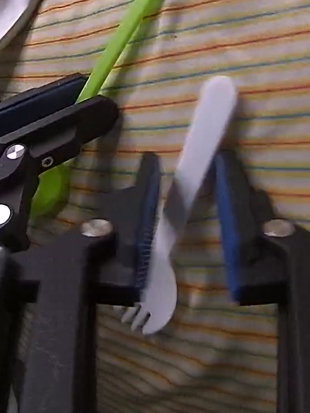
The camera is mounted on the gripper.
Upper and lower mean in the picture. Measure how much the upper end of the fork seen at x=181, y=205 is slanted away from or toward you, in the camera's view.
toward me by 26 degrees
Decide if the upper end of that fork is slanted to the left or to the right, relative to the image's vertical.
to the right
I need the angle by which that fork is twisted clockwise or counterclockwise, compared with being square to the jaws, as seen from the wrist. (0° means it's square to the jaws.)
clockwise by 15 degrees
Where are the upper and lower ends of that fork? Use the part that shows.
x=216, y=74 and x=143, y=333
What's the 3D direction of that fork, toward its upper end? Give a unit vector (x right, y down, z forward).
[0.23, -0.89, -0.39]
